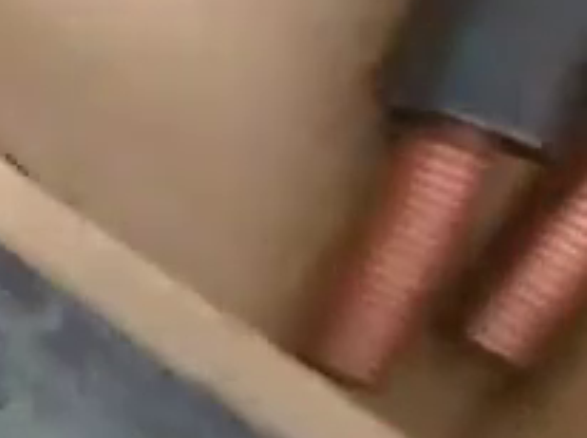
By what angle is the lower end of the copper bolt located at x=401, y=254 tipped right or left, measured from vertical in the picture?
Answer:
left by 25 deg
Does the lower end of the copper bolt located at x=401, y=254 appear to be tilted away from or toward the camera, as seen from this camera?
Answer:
toward
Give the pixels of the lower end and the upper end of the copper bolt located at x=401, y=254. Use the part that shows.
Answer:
x=344, y=380 and x=460, y=124
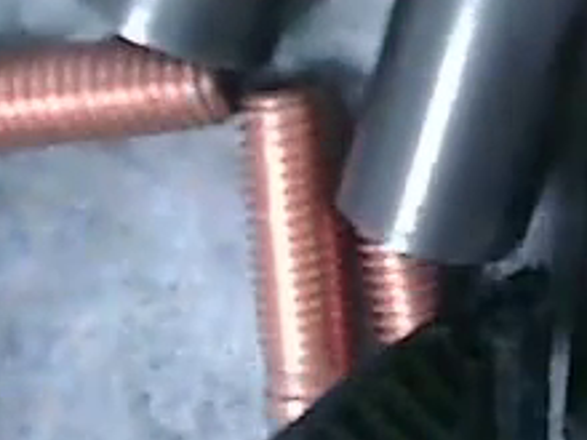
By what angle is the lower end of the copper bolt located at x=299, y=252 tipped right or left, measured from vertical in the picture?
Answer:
right by 4 deg
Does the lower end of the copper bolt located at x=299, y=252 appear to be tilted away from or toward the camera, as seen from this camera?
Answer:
away
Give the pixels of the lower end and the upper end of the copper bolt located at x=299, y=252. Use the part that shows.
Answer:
x=312, y=418 and x=286, y=90
